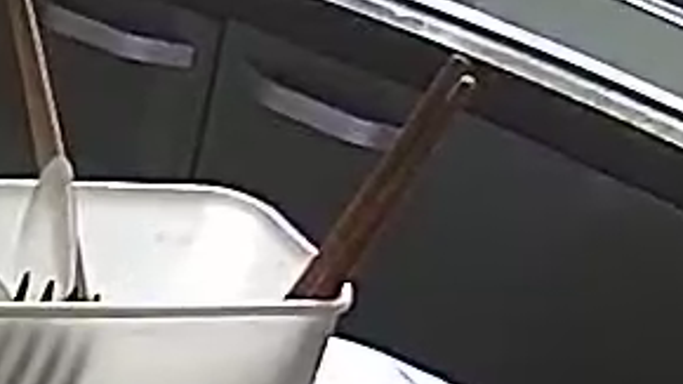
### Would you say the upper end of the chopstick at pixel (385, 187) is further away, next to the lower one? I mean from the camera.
No

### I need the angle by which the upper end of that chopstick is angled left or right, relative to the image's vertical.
34 deg right

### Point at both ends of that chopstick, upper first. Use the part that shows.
(467, 63) and (300, 309)

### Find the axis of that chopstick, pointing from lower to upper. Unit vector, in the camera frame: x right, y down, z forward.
(0.56, -0.79, -0.24)

